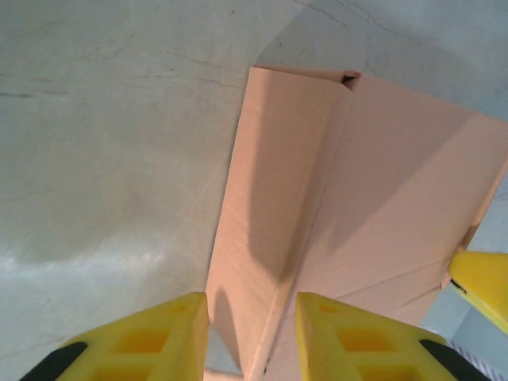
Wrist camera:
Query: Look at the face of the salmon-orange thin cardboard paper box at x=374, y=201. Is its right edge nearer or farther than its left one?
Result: Farther.
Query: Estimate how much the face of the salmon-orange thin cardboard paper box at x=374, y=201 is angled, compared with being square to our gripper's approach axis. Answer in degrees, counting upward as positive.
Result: -3
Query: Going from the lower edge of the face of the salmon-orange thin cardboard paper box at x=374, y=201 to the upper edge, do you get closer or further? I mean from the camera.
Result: Closer.
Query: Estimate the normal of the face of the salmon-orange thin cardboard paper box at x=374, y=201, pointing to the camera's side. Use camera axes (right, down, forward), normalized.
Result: x=0.57, y=0.39, z=-0.72
